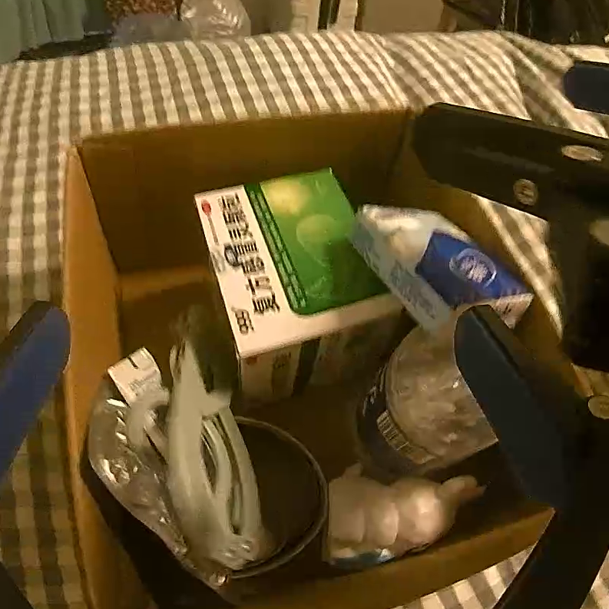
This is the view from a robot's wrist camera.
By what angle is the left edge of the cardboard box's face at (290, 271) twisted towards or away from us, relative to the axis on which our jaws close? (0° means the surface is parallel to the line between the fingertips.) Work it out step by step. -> Normal (right, down, forward): [0.10, -0.49, -0.87]
Line between the fingertips: [0.99, -0.01, 0.10]
Result: 1° towards us
